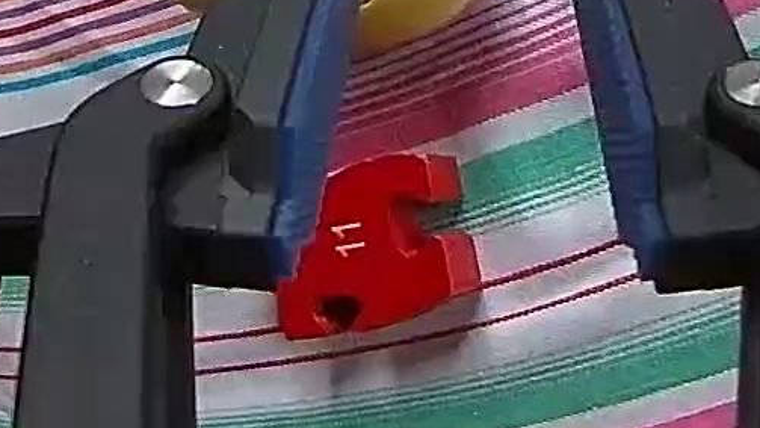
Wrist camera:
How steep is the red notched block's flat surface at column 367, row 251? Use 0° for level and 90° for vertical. 2°.
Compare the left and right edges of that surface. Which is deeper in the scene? The left edge.
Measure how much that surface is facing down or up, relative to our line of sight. 5° down.
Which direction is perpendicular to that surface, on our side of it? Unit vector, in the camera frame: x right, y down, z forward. [-0.42, 0.05, -0.91]
